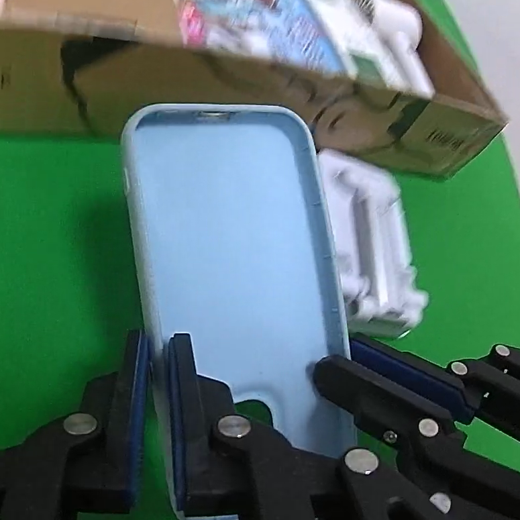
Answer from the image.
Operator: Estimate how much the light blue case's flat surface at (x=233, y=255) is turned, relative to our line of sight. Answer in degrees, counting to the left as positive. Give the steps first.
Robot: Normal (right, down, forward): [0.44, -0.09, -0.89]
Result: -23
